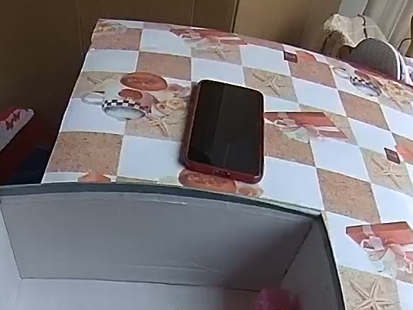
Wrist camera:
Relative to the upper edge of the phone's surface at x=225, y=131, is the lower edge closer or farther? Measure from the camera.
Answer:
closer
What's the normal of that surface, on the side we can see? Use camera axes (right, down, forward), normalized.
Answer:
x=0.16, y=-0.74, z=-0.65
